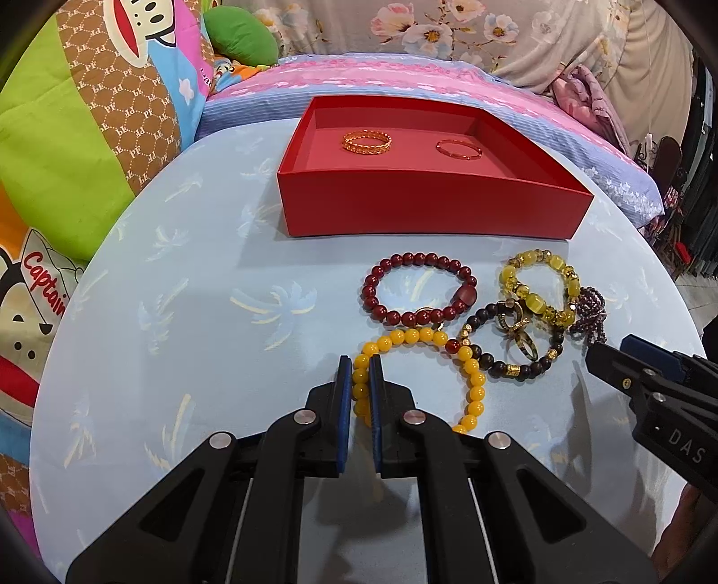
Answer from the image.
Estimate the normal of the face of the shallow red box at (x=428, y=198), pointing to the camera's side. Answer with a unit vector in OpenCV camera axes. (0.06, 0.80, -0.59)
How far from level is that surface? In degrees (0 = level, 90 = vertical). 89°
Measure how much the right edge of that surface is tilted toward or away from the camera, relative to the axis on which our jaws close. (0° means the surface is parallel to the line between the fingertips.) away from the camera by 3°
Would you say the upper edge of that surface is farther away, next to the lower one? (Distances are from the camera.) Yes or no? no
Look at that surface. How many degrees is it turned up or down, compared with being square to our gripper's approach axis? down by 38°
